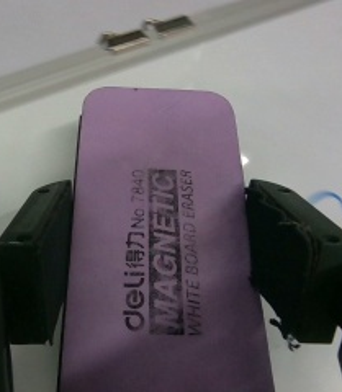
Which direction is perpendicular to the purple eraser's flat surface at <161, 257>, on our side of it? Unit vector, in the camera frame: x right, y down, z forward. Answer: [0.15, -0.44, -0.88]
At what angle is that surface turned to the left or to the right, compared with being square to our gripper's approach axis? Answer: 3 degrees right
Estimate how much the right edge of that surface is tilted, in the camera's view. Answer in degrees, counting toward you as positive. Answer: -8
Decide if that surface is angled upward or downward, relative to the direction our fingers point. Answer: up
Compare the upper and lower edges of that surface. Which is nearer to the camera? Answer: lower
